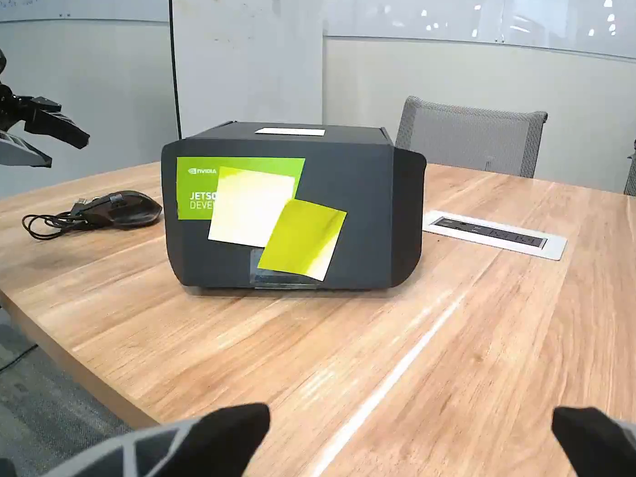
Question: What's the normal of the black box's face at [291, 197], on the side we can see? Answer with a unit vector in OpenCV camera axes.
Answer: x=-0.09, y=0.00, z=-1.00

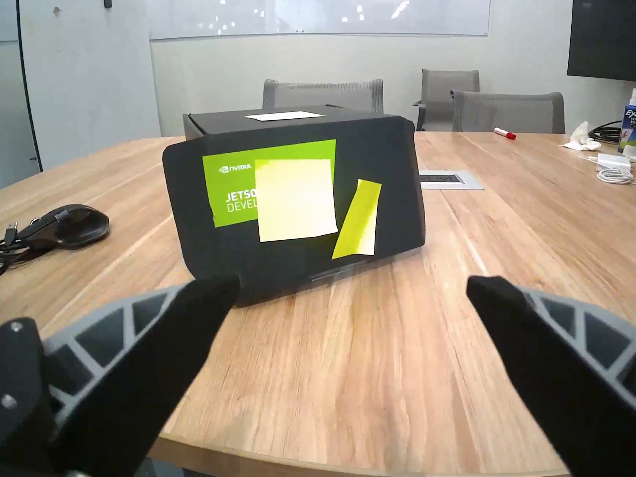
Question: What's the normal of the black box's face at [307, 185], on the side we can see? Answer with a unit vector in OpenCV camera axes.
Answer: x=0.35, y=0.07, z=-0.93

